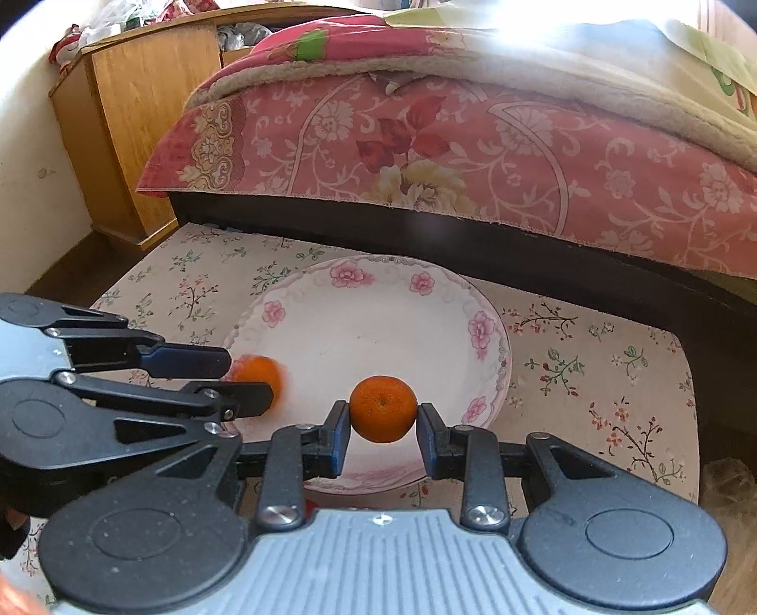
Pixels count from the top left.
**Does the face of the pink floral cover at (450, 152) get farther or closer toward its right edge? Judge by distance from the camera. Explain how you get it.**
Normal (right, down, forward): [-0.46, 0.36, -0.82]
Result: closer

